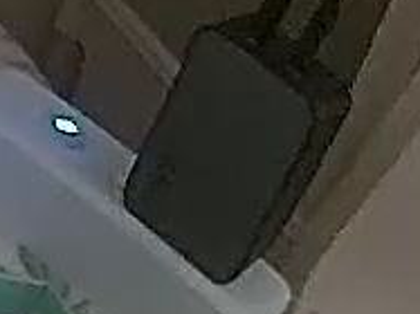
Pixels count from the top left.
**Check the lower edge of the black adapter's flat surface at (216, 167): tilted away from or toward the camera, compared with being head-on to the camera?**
away

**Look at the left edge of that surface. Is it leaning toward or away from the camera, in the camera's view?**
away

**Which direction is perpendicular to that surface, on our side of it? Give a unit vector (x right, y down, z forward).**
[-0.32, 0.24, -0.92]

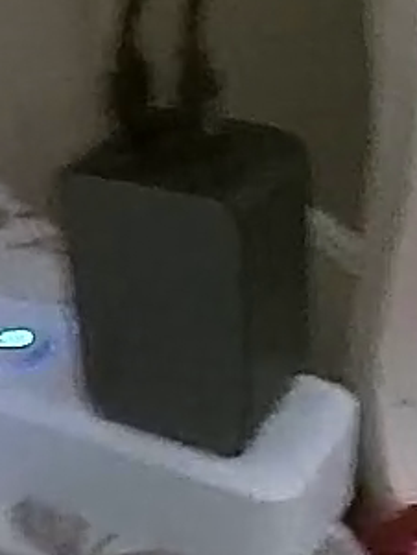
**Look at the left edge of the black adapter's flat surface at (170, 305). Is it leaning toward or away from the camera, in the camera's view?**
away

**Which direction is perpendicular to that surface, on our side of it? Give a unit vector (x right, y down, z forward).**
[-0.37, 0.49, -0.79]

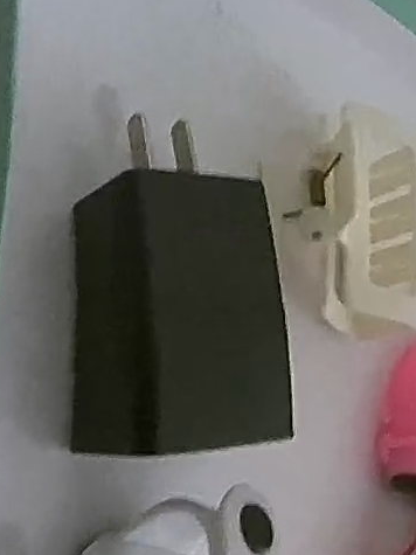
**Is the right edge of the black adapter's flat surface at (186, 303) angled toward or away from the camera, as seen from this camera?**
away

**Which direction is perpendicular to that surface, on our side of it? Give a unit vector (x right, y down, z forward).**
[0.63, -0.21, -0.75]

